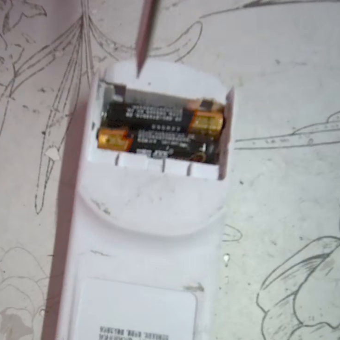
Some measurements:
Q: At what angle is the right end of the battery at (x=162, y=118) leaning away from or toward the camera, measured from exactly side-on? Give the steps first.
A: Ends: right (x=223, y=124); left (x=104, y=112)
Axis, left to right (right, down, forward): [0.98, 0.12, 0.13]
Result: Away from the camera by 5°.
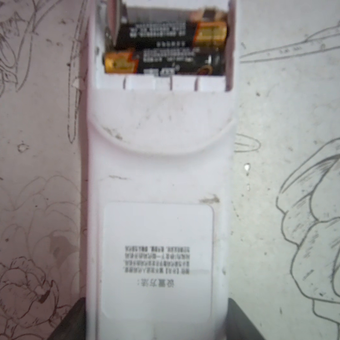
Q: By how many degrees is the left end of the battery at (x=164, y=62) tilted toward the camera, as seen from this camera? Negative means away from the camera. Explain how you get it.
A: Ends: left (x=104, y=63); right (x=225, y=60)
Axis, right to left (right, down, forward): [-1.00, 0.00, -0.03]
Result: 0
